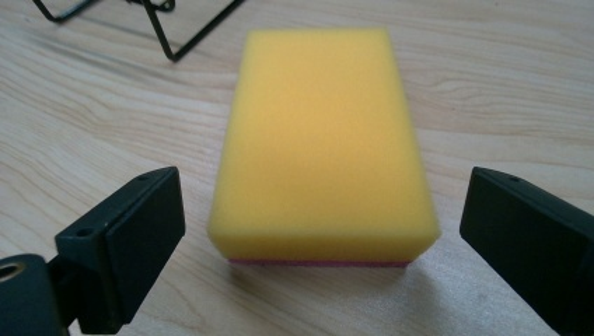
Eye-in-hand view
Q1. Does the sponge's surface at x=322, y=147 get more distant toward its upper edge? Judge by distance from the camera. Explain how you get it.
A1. Normal (right, down, forward): [-0.02, -0.55, -0.84]
Result: yes

